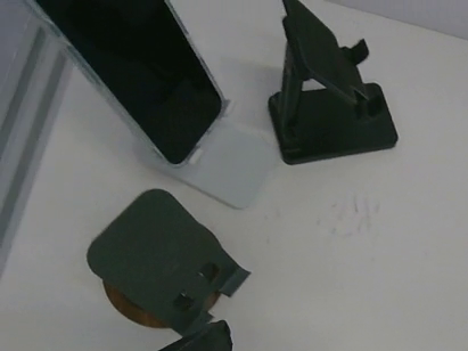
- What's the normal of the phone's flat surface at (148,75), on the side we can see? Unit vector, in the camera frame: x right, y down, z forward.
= (0.74, 0.17, -0.65)
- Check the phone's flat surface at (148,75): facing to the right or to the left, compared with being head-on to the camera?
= right
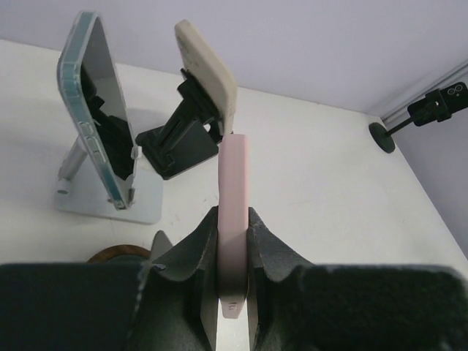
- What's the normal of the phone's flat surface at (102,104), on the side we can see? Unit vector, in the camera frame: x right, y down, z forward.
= (0.99, -0.01, 0.14)
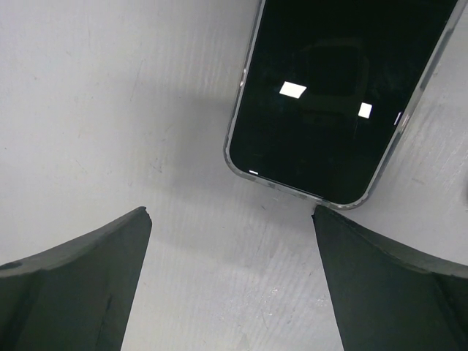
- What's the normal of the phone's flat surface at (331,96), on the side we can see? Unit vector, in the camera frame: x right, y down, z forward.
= (-0.29, 0.32, -0.90)
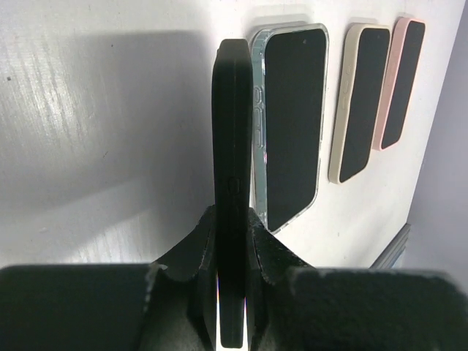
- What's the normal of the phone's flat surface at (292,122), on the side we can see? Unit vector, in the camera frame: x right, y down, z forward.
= (0.68, 0.30, -0.67)
